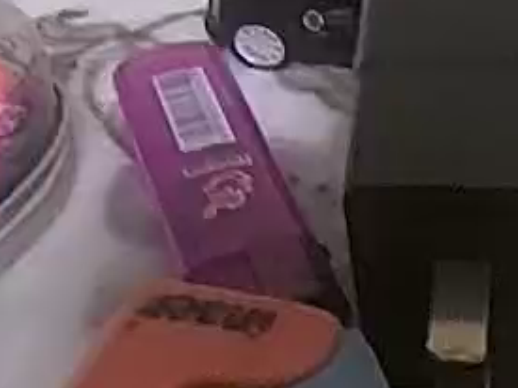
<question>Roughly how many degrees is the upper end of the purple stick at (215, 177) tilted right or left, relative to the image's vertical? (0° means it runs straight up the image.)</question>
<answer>Left by 26 degrees.</answer>
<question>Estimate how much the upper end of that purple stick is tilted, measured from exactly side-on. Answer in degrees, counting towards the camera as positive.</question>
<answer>-54</answer>
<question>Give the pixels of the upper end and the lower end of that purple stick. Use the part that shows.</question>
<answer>(147, 43) and (281, 315)</answer>
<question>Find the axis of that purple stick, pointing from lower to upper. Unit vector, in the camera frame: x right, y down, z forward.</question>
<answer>x=-0.27, y=-0.56, z=0.78</answer>
